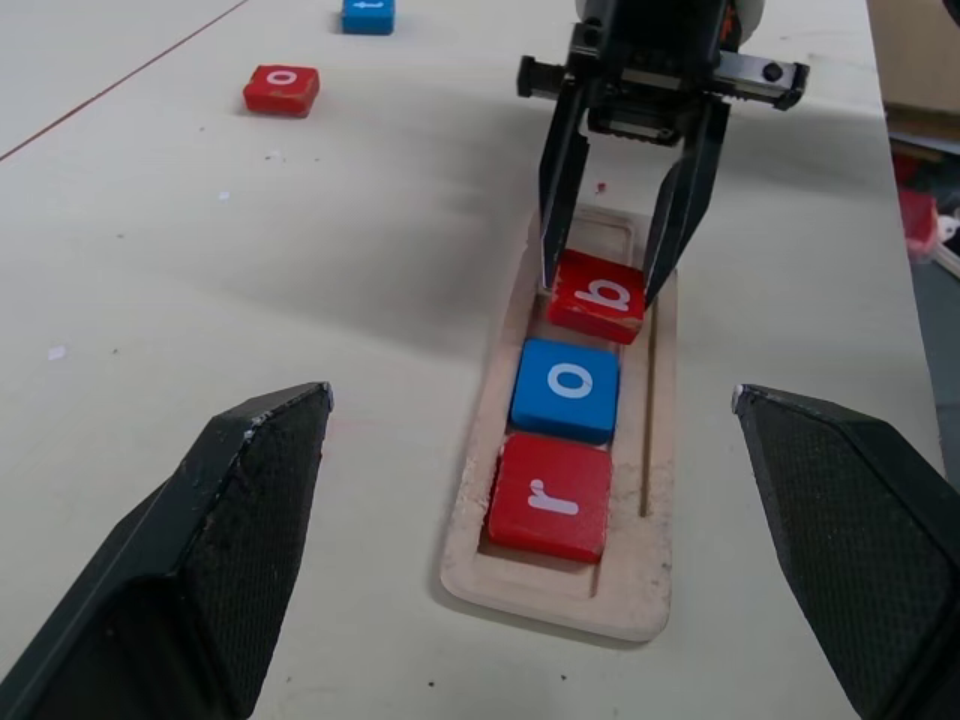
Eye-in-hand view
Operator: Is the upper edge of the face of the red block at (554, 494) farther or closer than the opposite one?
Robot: farther
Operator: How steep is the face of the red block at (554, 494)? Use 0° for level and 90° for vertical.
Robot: 2°
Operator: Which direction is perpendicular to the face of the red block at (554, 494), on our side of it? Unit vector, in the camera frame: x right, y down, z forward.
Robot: x=0.03, y=-0.61, z=-0.79
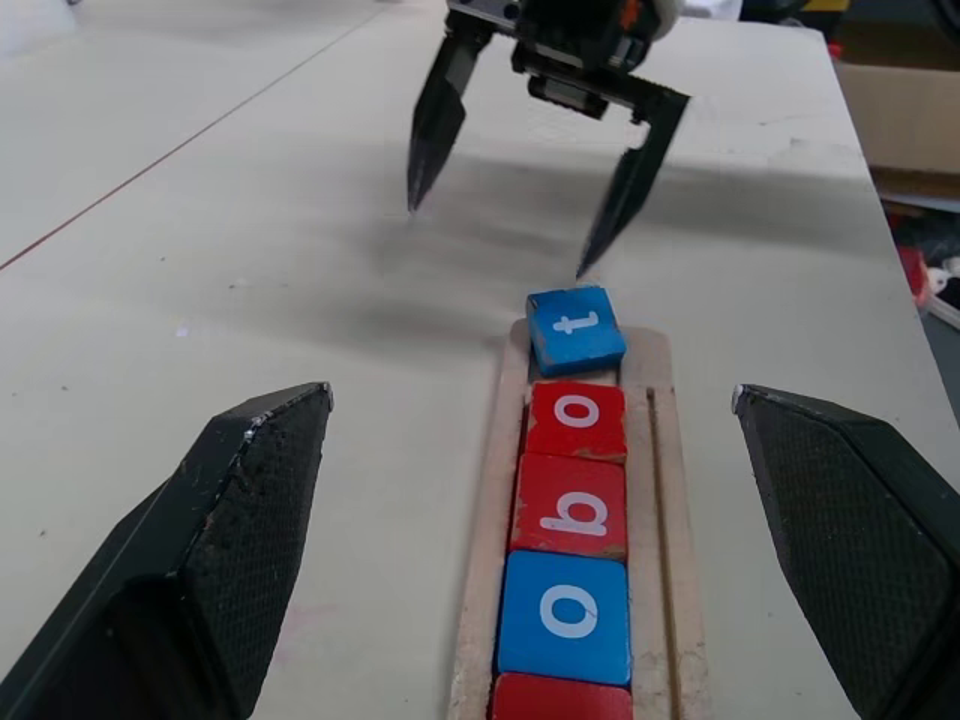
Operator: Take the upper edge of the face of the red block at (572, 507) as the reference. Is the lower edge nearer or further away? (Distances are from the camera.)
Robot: nearer
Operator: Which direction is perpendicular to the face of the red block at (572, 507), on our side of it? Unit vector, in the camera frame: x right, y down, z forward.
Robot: x=0.00, y=-0.72, z=-0.70
